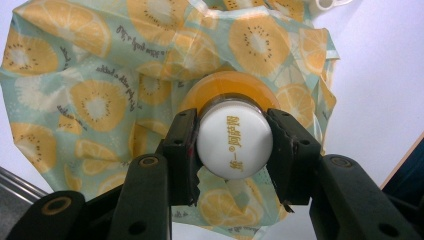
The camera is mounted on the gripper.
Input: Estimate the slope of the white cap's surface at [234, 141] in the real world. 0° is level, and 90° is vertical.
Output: 1 degree.
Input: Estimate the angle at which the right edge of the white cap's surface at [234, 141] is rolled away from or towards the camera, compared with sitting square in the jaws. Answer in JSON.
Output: {"direction": "towards", "degrees": 2}
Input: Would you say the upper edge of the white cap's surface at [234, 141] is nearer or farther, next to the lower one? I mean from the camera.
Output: Nearer.
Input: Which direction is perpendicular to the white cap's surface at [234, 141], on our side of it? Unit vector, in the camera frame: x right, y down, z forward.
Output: [-0.03, 0.17, -0.98]
